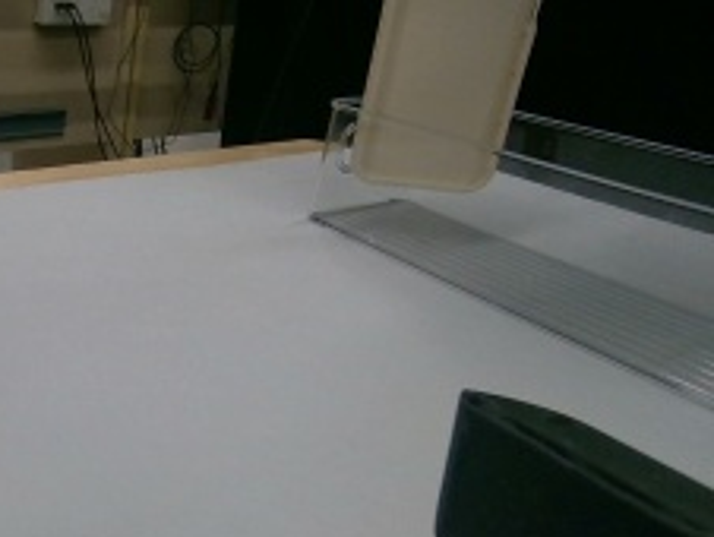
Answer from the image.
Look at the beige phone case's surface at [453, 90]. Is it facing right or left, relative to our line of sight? right
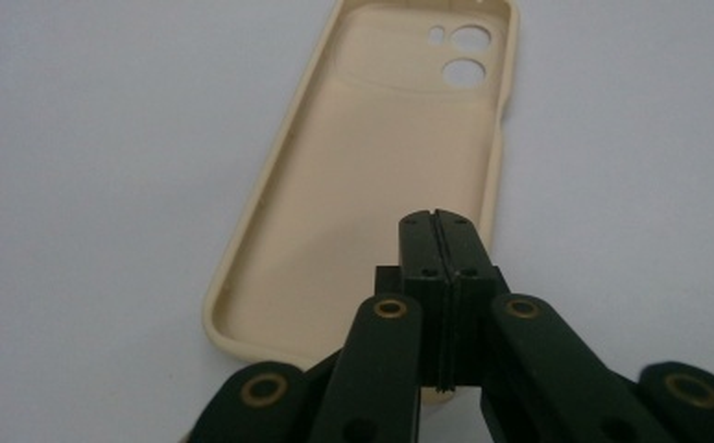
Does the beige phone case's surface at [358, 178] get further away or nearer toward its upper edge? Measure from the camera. further away
